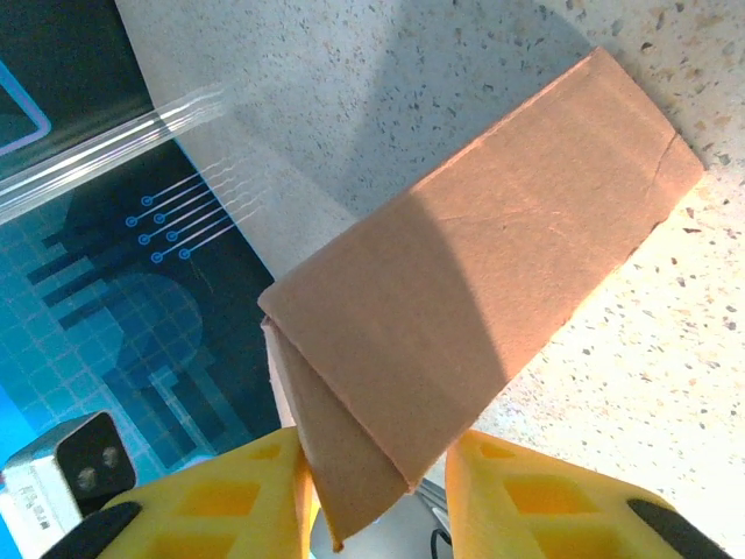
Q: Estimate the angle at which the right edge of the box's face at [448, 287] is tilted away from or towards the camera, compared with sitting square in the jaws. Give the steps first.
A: Normal (right, down, forward): [0.20, -0.21, -0.96]
Line between the fingertips: [1.00, -0.01, -0.01]
Result: away by 12 deg
